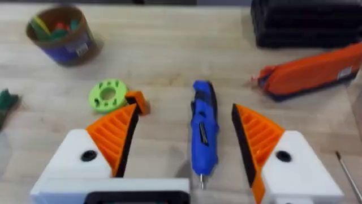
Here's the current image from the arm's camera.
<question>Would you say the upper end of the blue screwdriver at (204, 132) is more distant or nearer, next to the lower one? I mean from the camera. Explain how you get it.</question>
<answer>Ends: upper (205, 80); lower (203, 188)
Axis, lower to upper (right, down, forward): [0.08, -0.86, 0.50]
Result: More distant.</answer>
